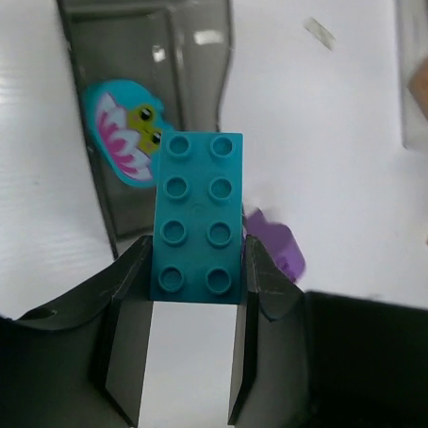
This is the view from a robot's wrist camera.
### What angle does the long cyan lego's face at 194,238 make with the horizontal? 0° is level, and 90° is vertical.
41 deg.

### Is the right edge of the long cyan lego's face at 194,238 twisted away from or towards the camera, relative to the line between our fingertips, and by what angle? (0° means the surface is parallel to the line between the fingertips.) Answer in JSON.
{"direction": "towards", "degrees": 1}

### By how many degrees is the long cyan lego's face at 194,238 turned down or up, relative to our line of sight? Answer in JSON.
{"direction": "up", "degrees": 9}

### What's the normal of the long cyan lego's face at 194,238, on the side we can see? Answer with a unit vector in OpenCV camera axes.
(0.02, -0.21, -0.98)

